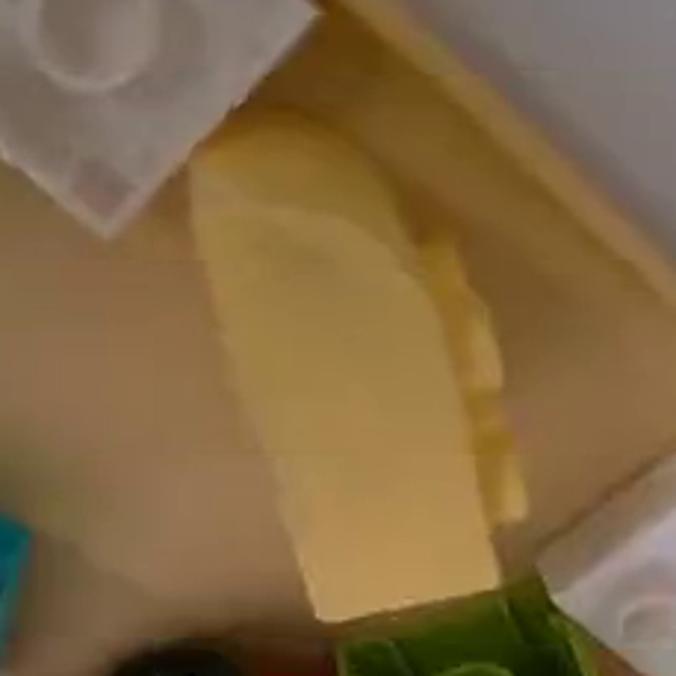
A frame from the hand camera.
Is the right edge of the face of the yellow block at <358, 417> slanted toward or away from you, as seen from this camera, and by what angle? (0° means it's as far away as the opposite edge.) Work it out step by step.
Normal (right, down, forward): x=0.07, y=0.42, z=-0.91
Result: 6 degrees away from me
